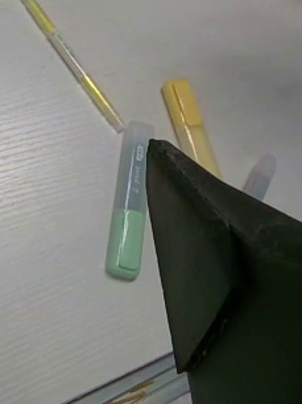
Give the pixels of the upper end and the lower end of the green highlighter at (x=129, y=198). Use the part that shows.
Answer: (x=136, y=121) and (x=122, y=279)
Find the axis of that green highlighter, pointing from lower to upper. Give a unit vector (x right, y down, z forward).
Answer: x=0.09, y=-0.95, z=0.29
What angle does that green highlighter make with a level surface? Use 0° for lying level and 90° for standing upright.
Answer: 1°
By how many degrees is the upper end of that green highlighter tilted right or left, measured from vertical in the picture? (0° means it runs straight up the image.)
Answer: 5° right
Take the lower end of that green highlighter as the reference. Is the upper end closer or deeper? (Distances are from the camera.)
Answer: deeper
